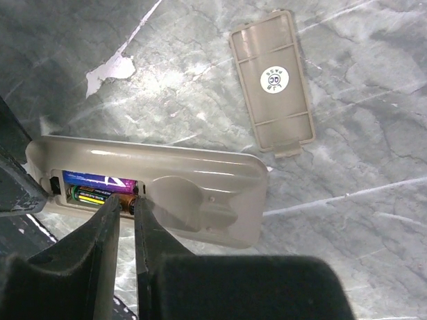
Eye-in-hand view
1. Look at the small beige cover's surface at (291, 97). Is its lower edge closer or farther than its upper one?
farther
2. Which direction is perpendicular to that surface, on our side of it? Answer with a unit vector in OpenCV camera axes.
x=-0.13, y=0.39, z=-0.91
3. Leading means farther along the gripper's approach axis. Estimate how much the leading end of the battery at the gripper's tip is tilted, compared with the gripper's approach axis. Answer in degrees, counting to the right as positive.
-72
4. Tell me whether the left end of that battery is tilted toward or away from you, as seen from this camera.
away
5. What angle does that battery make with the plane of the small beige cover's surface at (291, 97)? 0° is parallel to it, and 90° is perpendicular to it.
1°
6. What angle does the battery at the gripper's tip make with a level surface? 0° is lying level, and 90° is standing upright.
0°
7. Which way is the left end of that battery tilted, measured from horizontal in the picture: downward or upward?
up
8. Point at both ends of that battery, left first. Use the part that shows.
(62, 175) and (138, 188)
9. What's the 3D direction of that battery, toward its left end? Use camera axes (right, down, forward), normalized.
x=-0.99, y=-0.12, z=0.10
